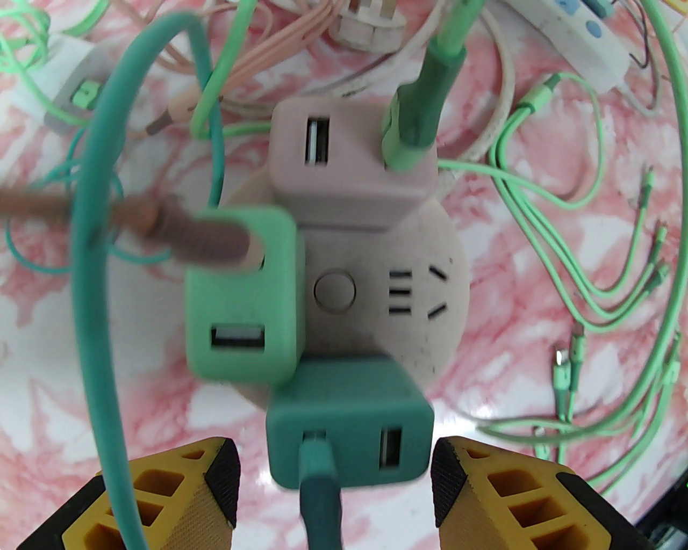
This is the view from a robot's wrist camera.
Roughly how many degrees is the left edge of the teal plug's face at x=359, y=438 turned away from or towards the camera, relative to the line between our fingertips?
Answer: Towards by 3°
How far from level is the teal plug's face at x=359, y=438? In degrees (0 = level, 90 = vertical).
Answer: 1°
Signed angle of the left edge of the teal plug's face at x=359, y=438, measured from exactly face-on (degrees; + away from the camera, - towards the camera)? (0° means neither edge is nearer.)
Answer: -10
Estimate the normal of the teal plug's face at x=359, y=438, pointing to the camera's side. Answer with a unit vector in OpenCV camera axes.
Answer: [0.12, -0.01, -0.99]
